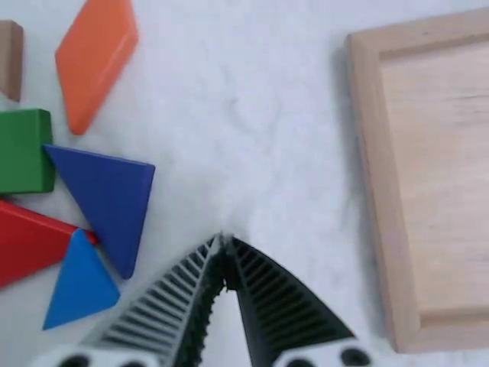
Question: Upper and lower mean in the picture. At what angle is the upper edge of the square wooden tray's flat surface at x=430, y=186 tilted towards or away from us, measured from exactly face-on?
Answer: away from us by 2°

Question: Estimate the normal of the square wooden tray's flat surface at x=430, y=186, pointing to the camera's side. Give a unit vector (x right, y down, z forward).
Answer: x=-0.10, y=-0.05, z=-0.99

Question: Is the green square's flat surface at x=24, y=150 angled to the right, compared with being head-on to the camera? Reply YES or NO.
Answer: NO

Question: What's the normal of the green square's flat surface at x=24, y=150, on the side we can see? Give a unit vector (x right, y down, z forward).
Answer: x=-0.13, y=-0.04, z=-0.99

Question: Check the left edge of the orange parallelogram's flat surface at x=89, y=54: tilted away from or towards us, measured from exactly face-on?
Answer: away from us

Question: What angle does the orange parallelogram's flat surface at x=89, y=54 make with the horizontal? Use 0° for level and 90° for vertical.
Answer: 1°

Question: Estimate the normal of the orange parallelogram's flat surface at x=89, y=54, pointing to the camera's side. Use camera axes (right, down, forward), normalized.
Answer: x=-0.14, y=-0.05, z=-0.99

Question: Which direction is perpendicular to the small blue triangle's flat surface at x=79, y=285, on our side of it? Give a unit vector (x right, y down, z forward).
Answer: x=-0.07, y=0.07, z=-1.00

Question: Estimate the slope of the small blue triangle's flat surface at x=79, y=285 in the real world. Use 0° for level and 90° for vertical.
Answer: 7°

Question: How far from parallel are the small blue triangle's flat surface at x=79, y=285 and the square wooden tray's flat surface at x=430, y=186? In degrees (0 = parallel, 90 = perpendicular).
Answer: 7°

